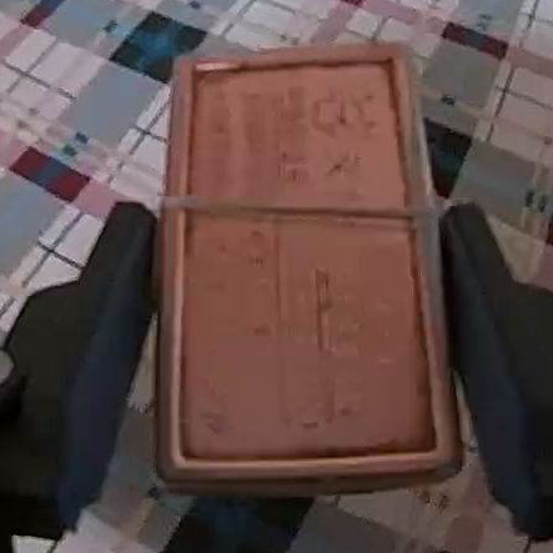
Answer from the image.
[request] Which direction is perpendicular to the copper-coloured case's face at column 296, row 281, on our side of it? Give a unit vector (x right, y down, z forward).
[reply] x=-0.08, y=-0.40, z=-0.91
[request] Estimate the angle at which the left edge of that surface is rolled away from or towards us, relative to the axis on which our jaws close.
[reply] 4 degrees away
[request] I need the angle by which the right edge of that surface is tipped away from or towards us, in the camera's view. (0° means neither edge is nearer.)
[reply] 4 degrees towards
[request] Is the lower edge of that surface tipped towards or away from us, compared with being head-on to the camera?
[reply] towards
